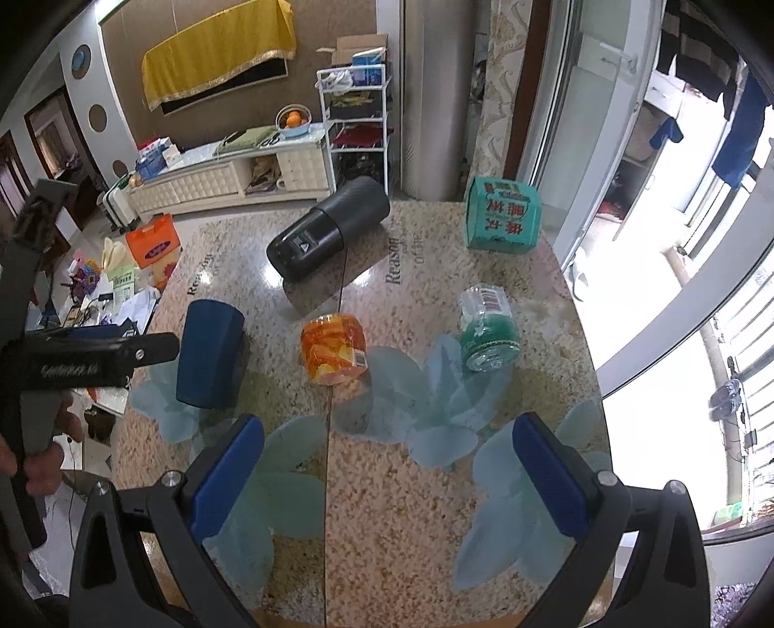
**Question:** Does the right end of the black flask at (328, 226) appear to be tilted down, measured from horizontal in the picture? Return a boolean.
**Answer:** false

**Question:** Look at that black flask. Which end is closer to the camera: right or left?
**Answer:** left

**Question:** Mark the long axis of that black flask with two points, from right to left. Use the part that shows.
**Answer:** (383, 187) and (276, 270)

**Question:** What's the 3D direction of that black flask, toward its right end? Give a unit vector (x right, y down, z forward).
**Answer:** (0.65, -0.68, 0.34)

